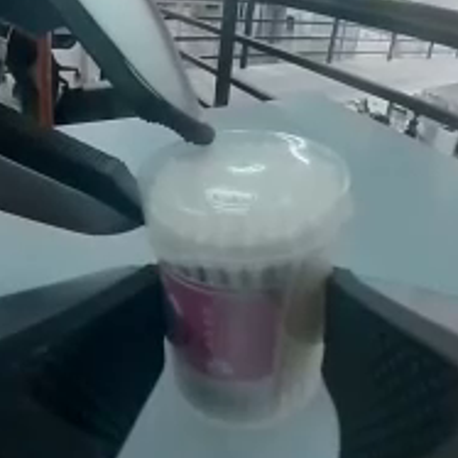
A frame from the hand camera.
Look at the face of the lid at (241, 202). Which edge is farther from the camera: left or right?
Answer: left
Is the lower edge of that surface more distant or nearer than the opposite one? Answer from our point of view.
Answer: nearer
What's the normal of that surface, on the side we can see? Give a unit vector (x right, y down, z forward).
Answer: [-0.11, -0.76, -0.64]
